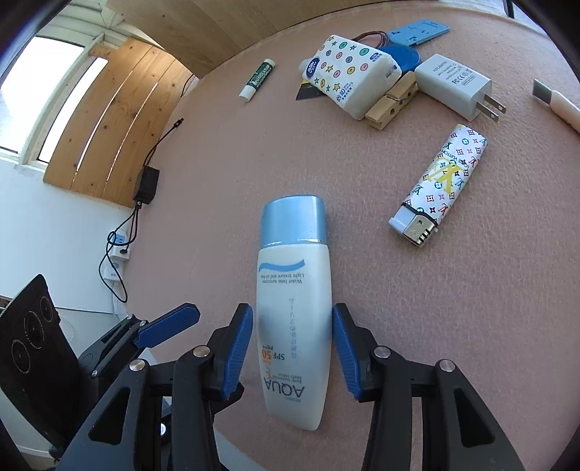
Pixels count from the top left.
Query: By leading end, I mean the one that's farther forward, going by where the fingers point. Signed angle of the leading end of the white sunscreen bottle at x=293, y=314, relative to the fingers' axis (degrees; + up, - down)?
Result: 68
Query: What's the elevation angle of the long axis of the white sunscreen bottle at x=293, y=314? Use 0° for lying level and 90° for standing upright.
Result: 4 degrees
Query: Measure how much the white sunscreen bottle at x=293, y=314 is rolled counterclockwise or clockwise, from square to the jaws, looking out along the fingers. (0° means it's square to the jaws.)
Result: counterclockwise by 1 degree
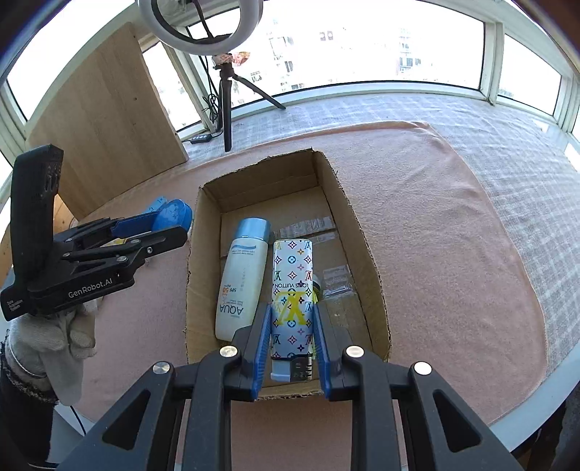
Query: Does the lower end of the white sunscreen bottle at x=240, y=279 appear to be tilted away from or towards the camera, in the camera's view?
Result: towards
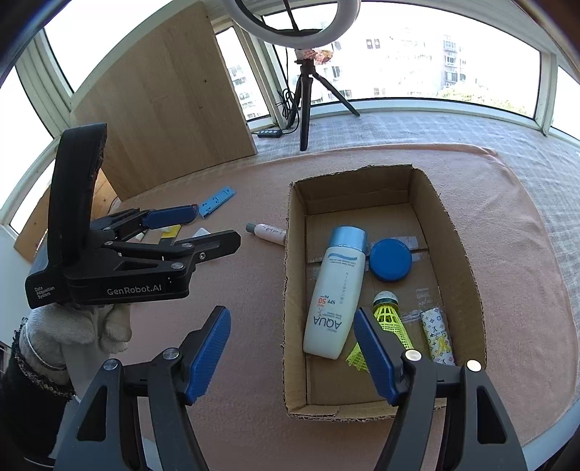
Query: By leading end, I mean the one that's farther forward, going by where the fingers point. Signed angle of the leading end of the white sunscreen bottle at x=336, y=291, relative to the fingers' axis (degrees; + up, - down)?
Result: 50
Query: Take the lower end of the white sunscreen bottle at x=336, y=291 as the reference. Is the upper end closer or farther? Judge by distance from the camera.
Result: farther
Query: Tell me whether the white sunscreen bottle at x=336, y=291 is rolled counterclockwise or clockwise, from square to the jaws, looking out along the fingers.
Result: clockwise
